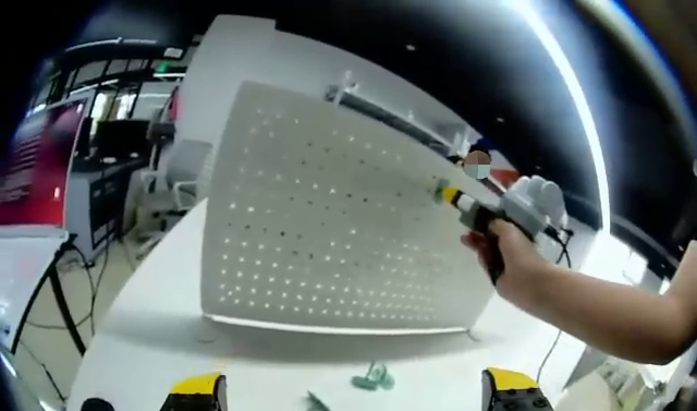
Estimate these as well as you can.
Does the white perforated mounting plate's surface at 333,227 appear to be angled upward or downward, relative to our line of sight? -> down
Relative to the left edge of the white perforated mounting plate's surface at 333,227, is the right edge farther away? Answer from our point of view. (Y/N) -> Y
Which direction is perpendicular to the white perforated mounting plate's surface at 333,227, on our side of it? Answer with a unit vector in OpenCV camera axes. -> [0.31, 0.26, -0.92]
